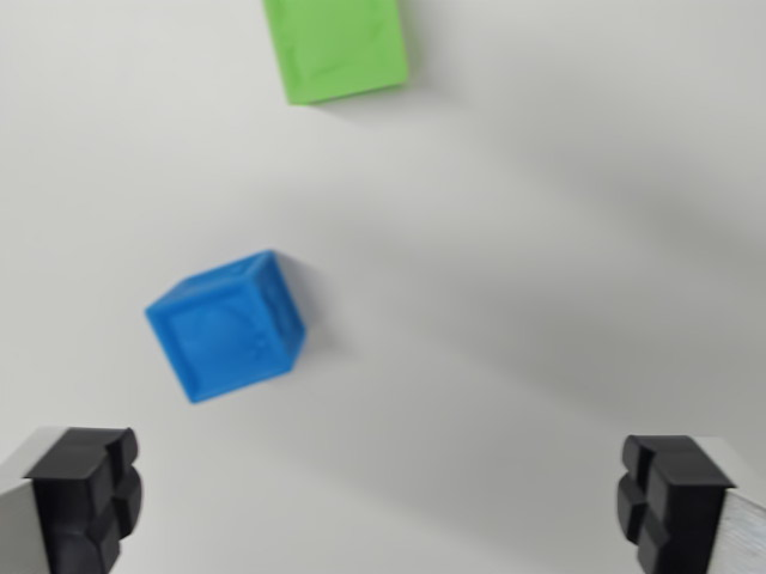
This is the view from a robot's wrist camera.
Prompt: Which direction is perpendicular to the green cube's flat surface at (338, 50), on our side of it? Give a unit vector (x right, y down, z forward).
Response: x=-0.02, y=0.28, z=-0.96

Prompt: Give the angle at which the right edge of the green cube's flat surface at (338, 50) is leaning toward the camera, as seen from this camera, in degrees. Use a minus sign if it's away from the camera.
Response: 5

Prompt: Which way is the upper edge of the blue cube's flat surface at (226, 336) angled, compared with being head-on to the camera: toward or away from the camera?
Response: toward

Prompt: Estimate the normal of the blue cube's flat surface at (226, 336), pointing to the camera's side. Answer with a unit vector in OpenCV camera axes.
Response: x=-0.03, y=0.24, z=-0.97

